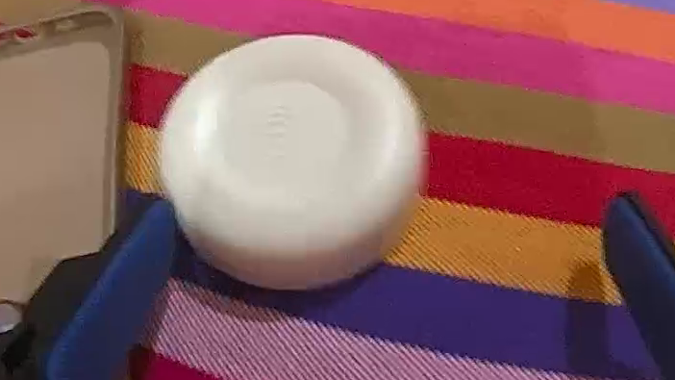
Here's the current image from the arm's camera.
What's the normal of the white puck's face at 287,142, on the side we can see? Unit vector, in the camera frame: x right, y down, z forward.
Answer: x=-0.15, y=-0.42, z=-0.90
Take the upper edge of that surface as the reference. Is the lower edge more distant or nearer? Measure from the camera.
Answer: Nearer
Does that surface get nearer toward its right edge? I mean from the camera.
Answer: Yes
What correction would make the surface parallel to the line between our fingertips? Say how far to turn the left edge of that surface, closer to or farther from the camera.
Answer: Turn it 5° closer to the camera
